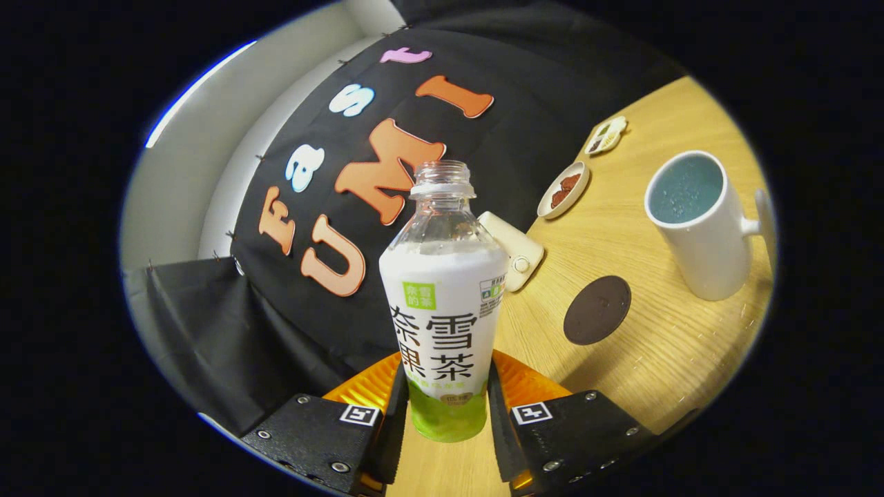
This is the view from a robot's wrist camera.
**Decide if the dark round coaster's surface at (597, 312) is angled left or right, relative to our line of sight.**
left

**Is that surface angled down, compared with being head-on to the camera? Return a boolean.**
false

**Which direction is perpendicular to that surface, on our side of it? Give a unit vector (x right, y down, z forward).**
[-0.82, -0.57, 0.00]

